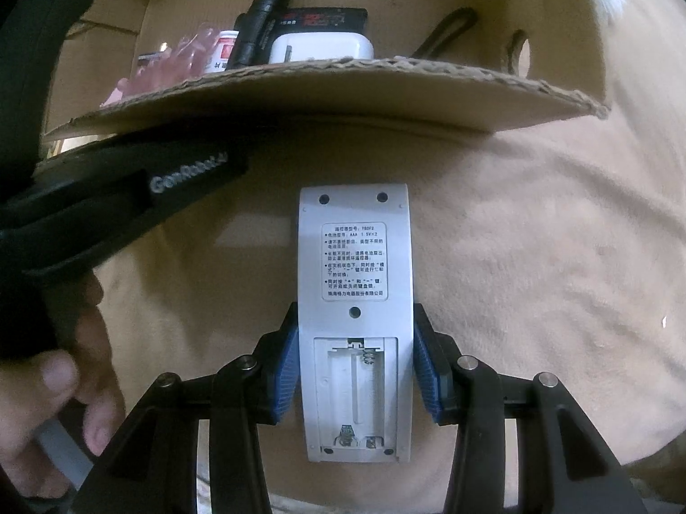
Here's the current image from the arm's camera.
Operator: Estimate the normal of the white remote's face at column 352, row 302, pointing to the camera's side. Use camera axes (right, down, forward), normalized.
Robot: x=-0.12, y=-0.10, z=-0.99
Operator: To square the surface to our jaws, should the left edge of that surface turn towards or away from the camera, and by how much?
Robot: turn it 4° towards the camera
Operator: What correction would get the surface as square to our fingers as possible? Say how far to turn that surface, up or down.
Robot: turn it 24° down
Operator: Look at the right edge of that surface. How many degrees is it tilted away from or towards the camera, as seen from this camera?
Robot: 5° towards
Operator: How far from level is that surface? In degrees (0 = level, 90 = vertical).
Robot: 8°
